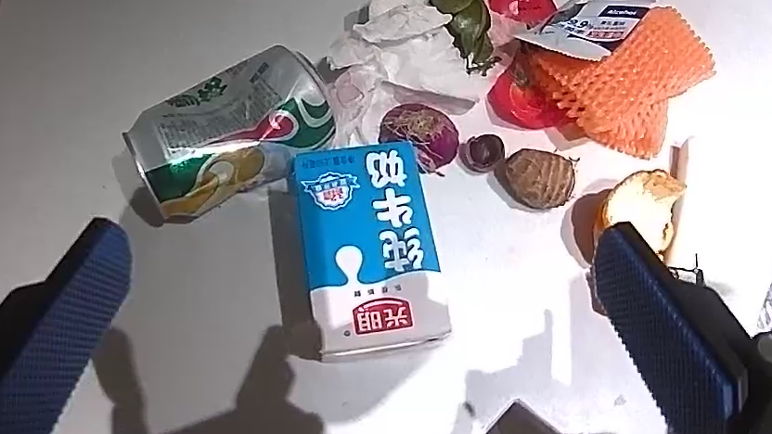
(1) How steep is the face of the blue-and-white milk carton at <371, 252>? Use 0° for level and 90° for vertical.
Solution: 1 deg
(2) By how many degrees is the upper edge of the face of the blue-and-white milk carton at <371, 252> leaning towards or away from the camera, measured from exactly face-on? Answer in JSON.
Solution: {"direction": "away", "degrees": 19}
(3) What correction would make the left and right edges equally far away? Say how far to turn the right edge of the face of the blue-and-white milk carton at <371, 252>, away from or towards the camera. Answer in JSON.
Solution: {"turn": "towards", "degrees": 3}
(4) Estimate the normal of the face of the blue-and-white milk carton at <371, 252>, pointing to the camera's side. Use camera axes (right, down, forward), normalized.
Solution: x=0.07, y=-0.38, z=-0.92
